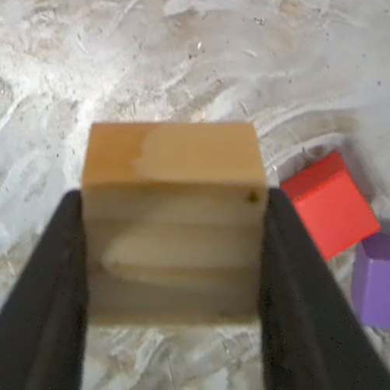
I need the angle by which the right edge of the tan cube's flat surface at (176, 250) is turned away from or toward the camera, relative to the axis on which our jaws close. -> Away by 2°
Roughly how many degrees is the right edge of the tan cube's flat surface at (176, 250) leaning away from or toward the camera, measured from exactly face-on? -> Away by 4°
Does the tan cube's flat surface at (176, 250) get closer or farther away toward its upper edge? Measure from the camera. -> Closer
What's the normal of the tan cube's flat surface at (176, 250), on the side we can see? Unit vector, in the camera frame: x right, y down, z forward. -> [0.08, 0.62, -0.78]
